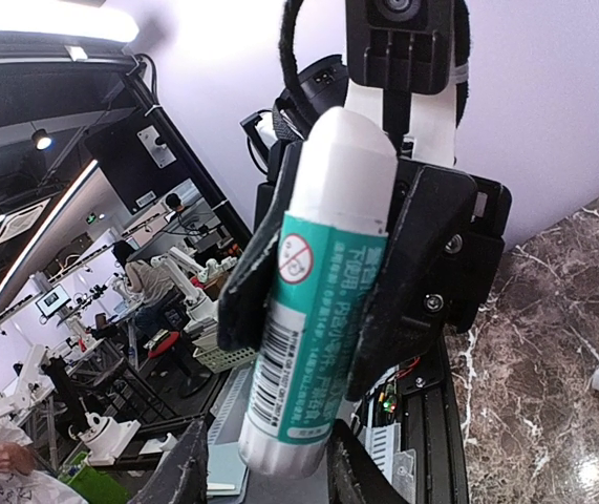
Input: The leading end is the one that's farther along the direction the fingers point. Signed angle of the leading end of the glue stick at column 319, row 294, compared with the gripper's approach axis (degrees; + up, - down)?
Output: 73
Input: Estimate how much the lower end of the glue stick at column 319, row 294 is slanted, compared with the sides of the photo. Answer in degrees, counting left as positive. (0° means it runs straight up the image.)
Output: 12
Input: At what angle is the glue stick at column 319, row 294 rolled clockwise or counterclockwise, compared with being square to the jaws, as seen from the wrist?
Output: 11° clockwise
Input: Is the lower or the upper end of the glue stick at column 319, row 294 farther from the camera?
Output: lower
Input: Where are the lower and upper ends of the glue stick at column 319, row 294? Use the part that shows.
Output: column 274, row 476 and column 353, row 110
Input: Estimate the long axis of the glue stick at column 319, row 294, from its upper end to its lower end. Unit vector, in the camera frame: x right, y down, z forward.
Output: (-0.19, 0.97, 0.13)
